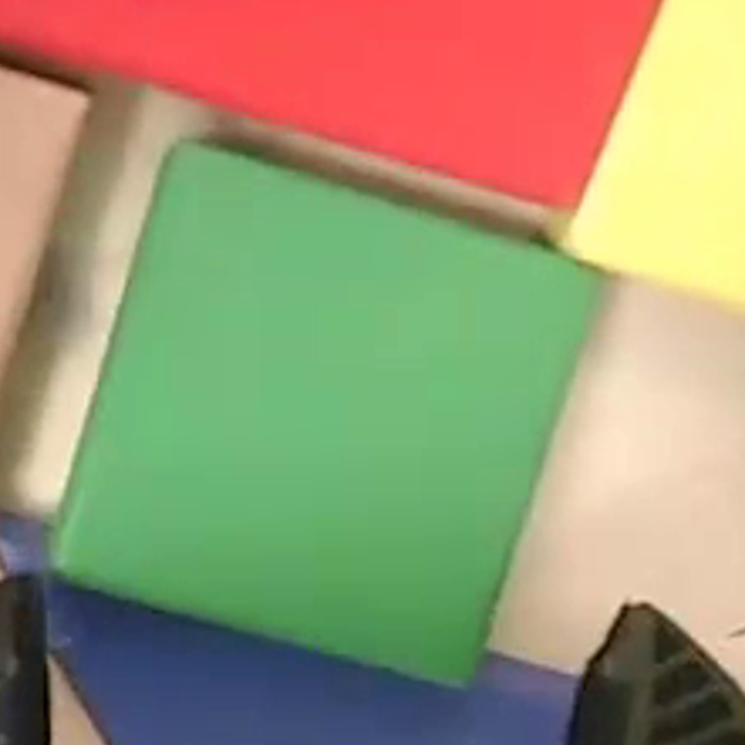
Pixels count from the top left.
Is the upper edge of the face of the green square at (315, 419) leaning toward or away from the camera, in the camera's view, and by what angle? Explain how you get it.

Normal (right, down, forward): [0.13, 0.23, -0.96]
Result: 15 deg toward the camera

